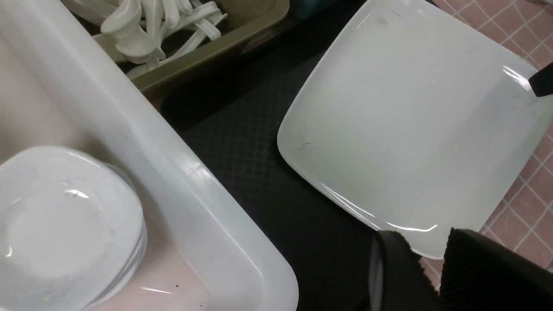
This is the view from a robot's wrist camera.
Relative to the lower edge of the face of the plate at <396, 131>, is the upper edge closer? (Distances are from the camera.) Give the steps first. Normal (right, down, forward): (0.20, -0.36, -0.91)
Result: No
